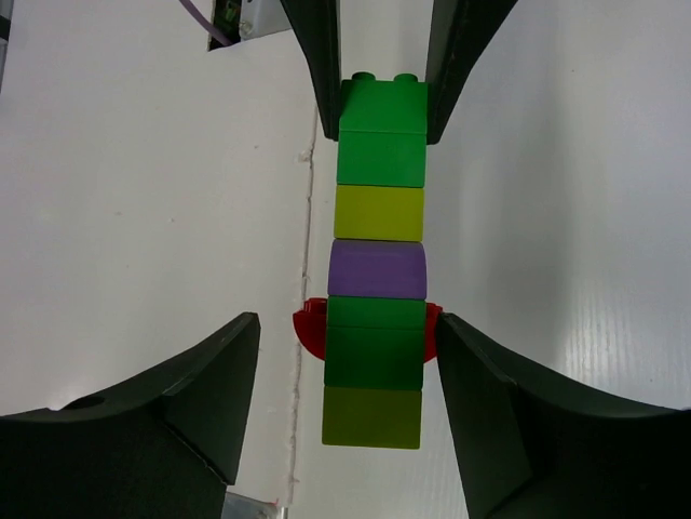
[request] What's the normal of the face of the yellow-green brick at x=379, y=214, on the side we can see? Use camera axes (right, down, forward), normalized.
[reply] x=-0.04, y=-0.09, z=-1.00
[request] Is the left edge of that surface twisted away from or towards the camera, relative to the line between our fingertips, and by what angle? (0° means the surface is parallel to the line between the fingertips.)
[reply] away from the camera by 2 degrees
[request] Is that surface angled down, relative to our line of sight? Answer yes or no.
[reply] no
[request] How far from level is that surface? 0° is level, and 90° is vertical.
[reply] 23 degrees
